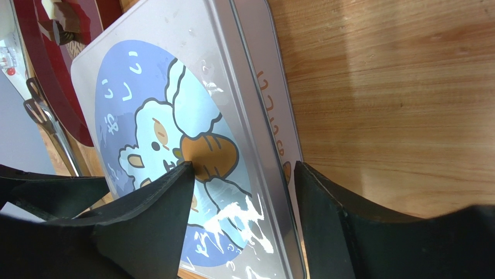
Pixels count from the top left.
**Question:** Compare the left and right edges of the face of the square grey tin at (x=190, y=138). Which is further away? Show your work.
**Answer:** Normal (right, down, forward): [-0.57, 0.30, -0.77]
Result: left

